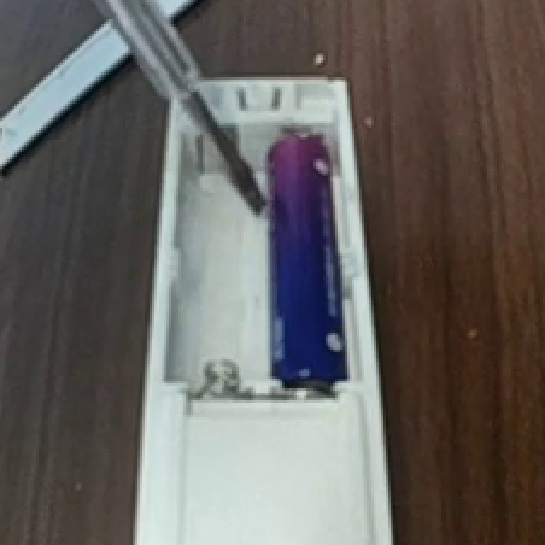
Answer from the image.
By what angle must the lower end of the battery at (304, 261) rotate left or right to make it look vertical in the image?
turn it left by 4 degrees

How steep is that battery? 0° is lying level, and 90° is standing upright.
1 degree

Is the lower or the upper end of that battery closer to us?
lower

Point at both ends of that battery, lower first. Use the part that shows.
(313, 390) and (294, 133)

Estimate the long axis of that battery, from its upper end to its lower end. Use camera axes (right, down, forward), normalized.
x=0.04, y=0.82, z=-0.58

